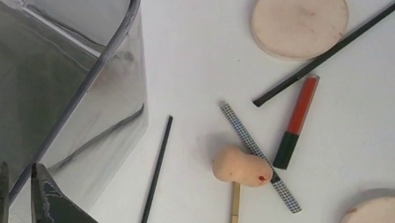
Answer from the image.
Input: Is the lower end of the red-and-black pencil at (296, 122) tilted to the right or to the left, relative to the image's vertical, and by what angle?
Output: left by 21 degrees
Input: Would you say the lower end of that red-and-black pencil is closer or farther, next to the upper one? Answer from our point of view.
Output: closer
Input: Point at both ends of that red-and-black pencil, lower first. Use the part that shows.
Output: (279, 168) and (314, 75)
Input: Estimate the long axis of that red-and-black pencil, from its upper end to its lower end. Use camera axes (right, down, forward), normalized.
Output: x=-0.33, y=0.92, z=-0.21
